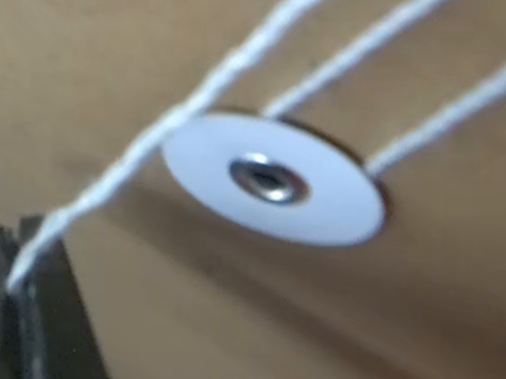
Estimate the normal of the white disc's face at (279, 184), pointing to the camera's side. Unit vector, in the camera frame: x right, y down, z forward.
(-0.25, 0.88, -0.41)
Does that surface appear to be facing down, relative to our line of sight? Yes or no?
Yes.
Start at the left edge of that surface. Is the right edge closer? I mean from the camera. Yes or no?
Yes.
